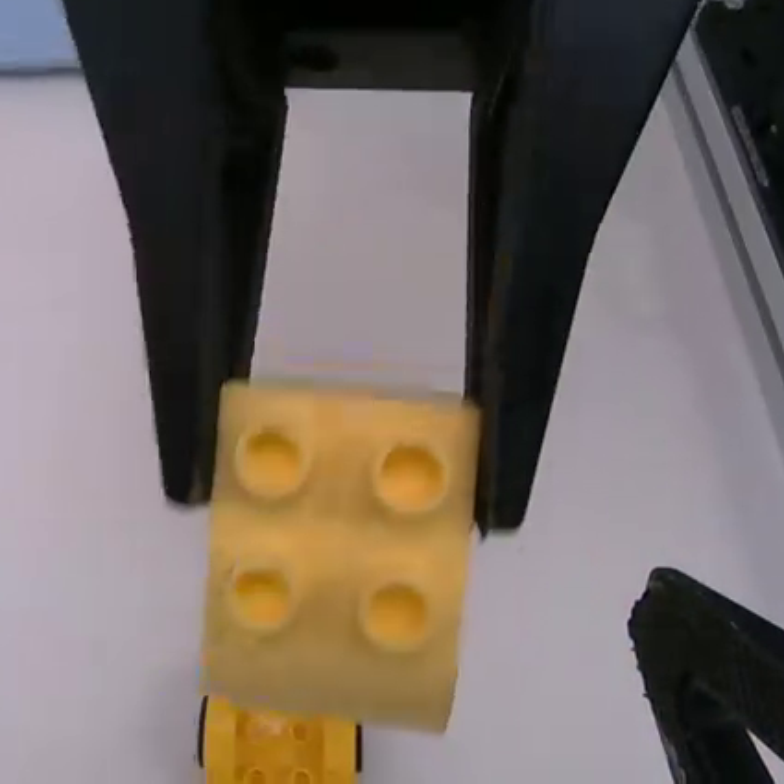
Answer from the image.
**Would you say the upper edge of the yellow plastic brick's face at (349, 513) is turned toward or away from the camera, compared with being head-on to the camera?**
Toward.

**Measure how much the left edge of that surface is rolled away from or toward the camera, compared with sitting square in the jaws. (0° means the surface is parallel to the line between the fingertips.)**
8 degrees away.

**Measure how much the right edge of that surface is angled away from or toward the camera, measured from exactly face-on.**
4 degrees toward.

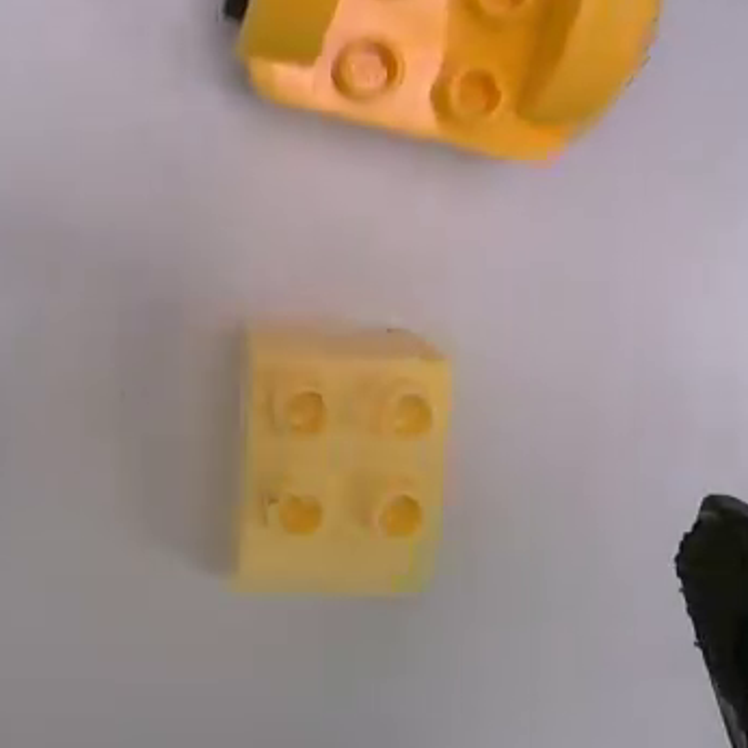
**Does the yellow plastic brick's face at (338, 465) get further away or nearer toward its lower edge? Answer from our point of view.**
Further away.

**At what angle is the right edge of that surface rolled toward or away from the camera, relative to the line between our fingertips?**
7 degrees away.

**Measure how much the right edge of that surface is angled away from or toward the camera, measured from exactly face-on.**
12 degrees away.

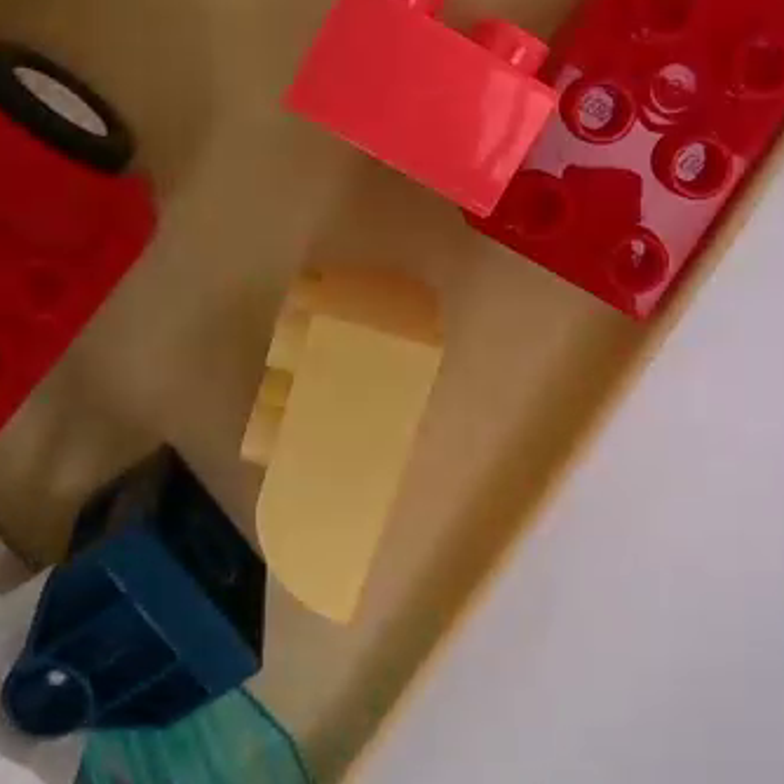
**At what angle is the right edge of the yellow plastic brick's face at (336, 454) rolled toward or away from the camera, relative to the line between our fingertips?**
3 degrees toward.

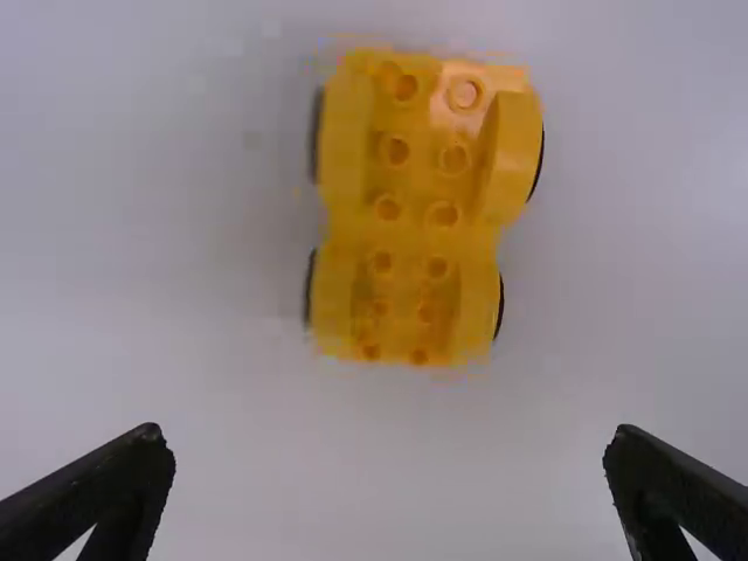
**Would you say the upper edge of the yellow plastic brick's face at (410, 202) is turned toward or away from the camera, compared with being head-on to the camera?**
Toward.

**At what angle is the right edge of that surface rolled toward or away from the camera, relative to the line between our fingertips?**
2 degrees away.

